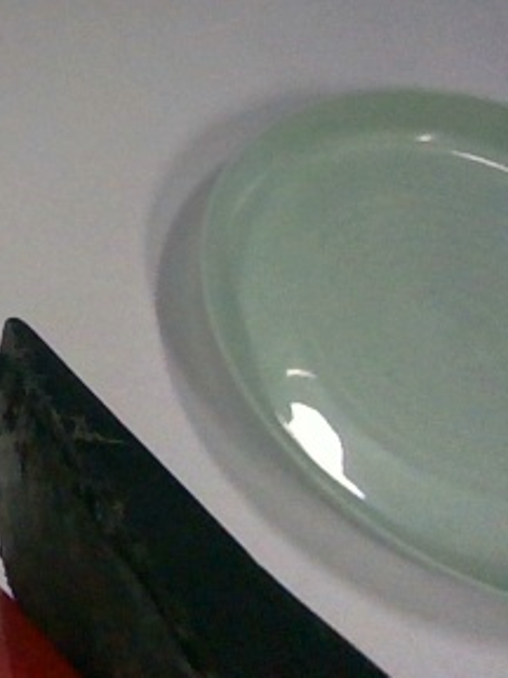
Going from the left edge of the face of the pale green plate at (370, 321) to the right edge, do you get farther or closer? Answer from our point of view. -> Farther
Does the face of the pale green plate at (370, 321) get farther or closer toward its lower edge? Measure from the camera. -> Closer
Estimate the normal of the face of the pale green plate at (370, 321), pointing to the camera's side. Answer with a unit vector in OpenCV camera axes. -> x=0.34, y=-0.41, z=-0.85
